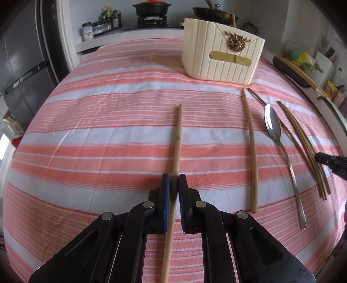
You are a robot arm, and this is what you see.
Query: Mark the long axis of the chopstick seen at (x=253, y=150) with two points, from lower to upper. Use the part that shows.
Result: (x=253, y=213) and (x=242, y=88)
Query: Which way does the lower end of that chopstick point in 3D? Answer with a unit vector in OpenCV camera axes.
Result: [-0.26, 0.78, -0.57]
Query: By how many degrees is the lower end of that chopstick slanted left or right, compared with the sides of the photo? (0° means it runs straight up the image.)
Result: 5° right.
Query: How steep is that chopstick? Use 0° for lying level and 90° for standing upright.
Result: 0°.
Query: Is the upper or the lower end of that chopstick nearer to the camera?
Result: The lower end.
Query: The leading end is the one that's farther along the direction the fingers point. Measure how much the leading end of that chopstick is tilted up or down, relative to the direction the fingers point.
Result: 40° up.
